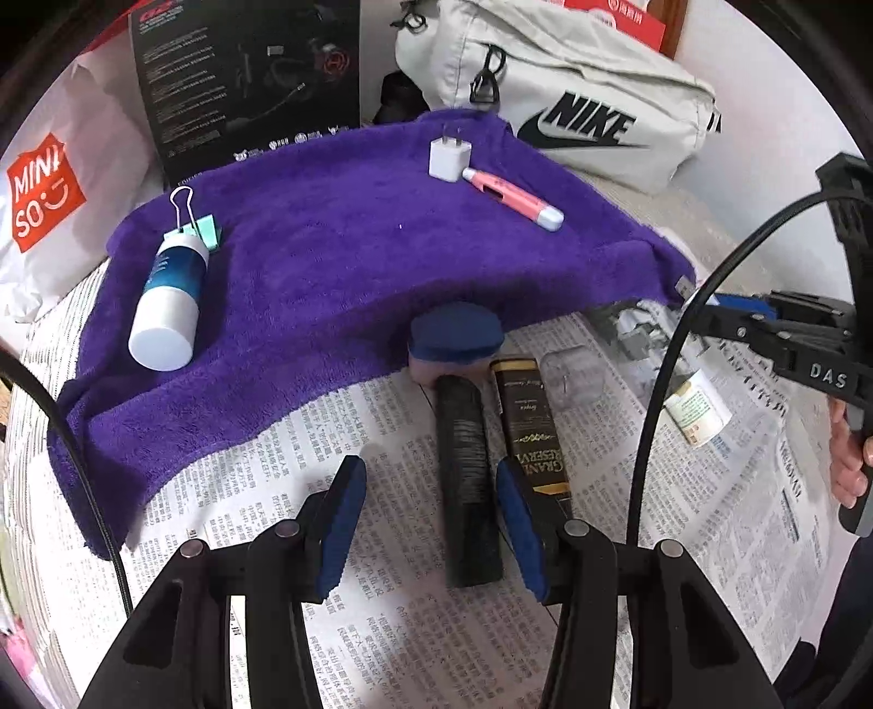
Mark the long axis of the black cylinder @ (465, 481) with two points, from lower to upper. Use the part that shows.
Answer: (475, 586) and (454, 375)
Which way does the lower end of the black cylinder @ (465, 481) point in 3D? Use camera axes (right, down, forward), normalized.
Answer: x=0.08, y=0.85, z=-0.52
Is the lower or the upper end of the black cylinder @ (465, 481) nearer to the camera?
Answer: the lower end
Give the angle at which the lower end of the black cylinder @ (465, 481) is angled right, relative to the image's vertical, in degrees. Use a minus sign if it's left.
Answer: 6
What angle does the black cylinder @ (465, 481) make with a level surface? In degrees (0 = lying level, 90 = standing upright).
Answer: 3°
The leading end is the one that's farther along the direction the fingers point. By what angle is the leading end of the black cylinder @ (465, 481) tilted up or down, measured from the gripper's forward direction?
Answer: 48° up
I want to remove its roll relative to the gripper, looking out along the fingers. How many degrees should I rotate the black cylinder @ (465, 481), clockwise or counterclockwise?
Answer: turn it 5° clockwise
